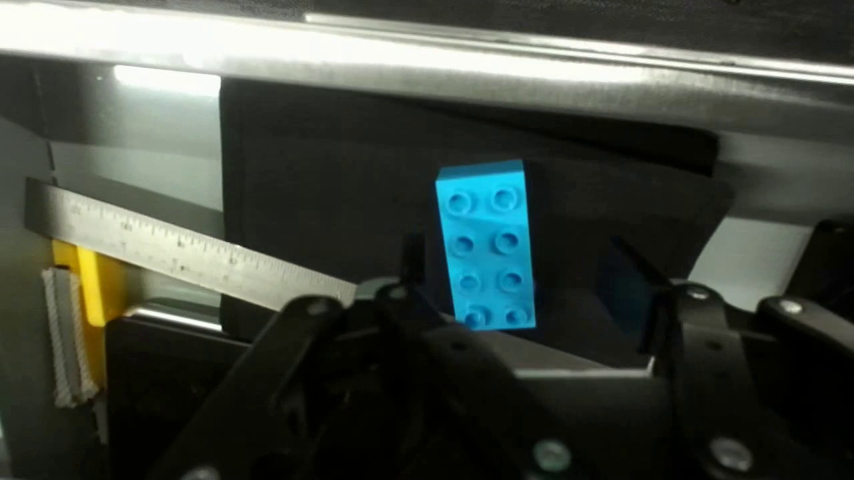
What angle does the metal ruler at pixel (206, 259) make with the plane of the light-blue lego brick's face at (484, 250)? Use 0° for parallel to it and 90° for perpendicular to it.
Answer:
2 deg
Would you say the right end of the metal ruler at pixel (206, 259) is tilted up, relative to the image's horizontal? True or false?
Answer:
False
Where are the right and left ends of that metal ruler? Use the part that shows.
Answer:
(354, 301) and (14, 205)
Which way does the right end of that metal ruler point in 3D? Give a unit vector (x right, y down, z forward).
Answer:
[0.96, 0.27, -0.05]
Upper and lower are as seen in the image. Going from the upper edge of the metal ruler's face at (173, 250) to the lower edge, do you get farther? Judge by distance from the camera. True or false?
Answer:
True
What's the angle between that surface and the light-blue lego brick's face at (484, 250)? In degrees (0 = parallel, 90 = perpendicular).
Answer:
9 deg
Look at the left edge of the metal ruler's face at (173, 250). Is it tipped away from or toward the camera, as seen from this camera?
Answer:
Away
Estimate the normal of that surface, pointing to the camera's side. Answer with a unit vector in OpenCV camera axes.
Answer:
[-0.11, 0.19, -0.97]
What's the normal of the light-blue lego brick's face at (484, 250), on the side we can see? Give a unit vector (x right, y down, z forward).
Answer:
[-0.12, 0.34, -0.93]
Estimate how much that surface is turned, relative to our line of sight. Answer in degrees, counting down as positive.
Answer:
21
